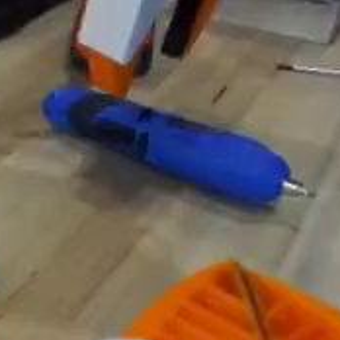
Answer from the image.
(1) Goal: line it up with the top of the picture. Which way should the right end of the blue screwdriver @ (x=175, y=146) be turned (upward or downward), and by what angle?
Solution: turn it up by 20°
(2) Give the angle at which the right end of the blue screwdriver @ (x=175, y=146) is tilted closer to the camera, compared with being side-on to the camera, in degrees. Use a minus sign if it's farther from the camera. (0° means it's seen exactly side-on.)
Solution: 24
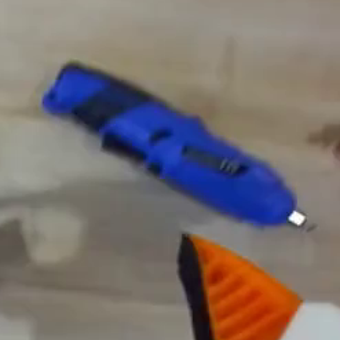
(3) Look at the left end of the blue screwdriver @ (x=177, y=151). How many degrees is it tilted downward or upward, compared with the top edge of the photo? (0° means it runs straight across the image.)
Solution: up by 31°
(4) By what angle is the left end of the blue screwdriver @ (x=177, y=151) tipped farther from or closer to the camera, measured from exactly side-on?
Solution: closer by 7°
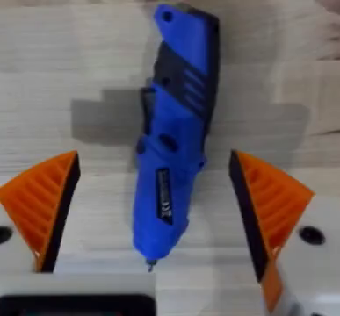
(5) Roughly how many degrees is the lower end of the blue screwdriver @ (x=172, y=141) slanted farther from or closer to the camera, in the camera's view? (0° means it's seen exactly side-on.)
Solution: farther by 22°
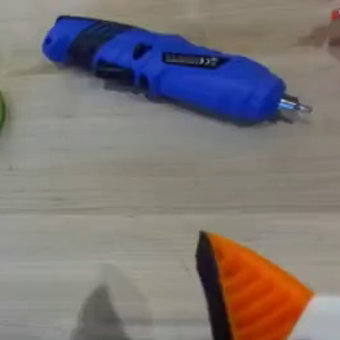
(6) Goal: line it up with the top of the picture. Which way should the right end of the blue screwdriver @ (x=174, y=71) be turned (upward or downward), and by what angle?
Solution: turn it up by 18°
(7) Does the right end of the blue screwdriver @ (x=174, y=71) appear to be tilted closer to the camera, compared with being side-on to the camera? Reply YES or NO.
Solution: YES
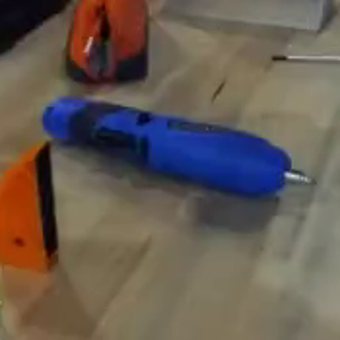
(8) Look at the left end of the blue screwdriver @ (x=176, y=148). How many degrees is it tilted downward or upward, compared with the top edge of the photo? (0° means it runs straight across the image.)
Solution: up by 15°
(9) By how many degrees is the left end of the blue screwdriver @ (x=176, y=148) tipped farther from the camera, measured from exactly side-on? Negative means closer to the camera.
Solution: 25
